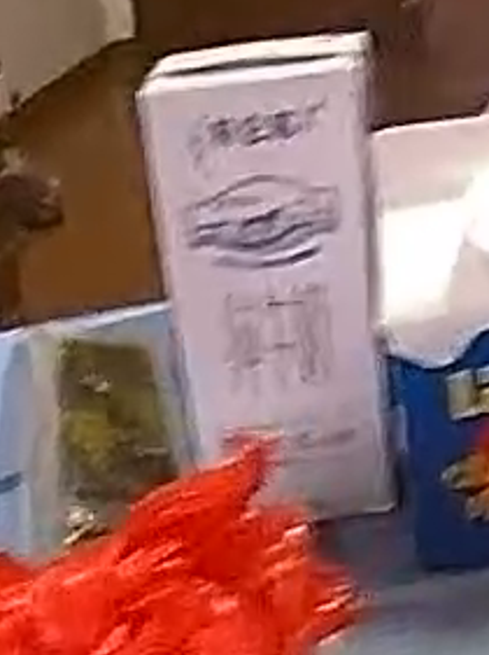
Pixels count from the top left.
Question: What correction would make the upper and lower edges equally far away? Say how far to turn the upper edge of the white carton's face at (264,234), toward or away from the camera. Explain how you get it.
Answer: Normal (right, down, forward): (-0.12, 0.40, -0.91)
Result: turn it 20° away from the camera

